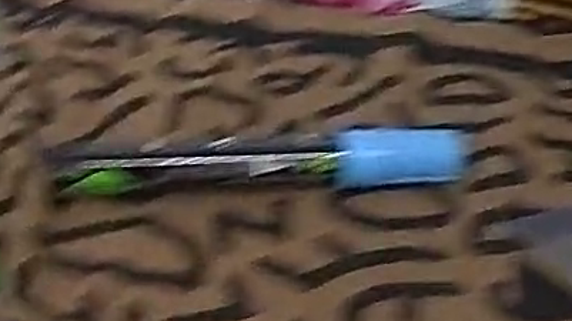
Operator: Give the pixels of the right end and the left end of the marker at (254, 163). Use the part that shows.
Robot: (465, 154) and (45, 174)
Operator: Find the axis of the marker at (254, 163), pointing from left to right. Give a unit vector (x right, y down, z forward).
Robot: (0.99, -0.03, 0.16)
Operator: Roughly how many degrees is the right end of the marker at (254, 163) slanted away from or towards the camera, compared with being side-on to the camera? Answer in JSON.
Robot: {"direction": "away", "degrees": 8}
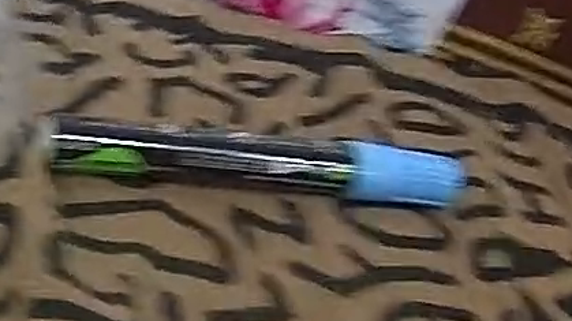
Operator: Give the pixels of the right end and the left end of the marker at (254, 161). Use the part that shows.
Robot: (464, 183) and (43, 145)
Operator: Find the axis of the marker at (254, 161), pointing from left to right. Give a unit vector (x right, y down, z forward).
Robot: (0.89, 0.08, 0.45)
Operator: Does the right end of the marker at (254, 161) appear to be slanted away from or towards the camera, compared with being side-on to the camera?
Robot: away
